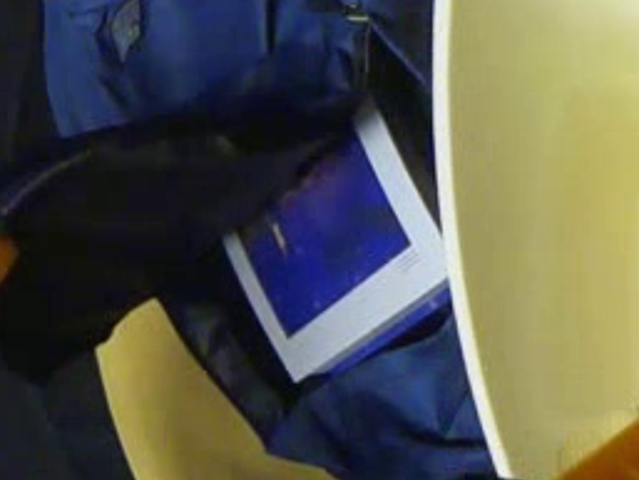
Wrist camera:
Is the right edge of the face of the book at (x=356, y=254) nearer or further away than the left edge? nearer
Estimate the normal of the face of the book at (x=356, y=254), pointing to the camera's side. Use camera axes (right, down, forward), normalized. x=-0.72, y=0.04, z=-0.69
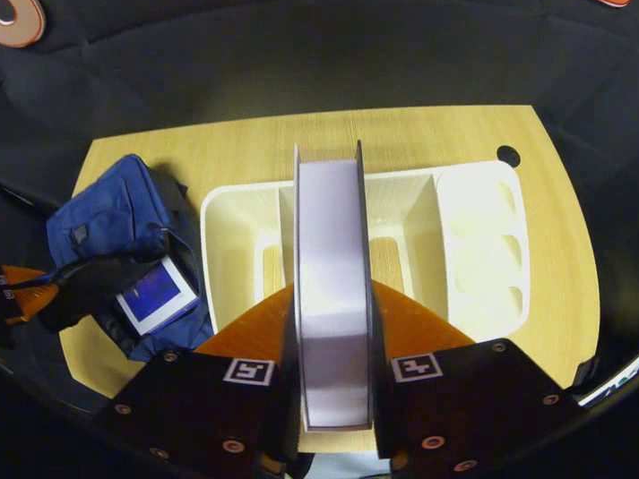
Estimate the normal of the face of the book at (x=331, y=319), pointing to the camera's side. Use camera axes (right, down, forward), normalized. x=-0.03, y=-0.19, z=-0.98
